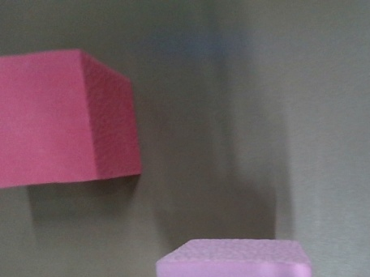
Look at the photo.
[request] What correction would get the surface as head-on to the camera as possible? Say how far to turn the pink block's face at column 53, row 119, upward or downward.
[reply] Turn it down by 5°
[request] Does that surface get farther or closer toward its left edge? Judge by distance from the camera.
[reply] Farther
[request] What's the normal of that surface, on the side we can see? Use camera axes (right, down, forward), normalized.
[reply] x=-0.18, y=-0.05, z=-0.98
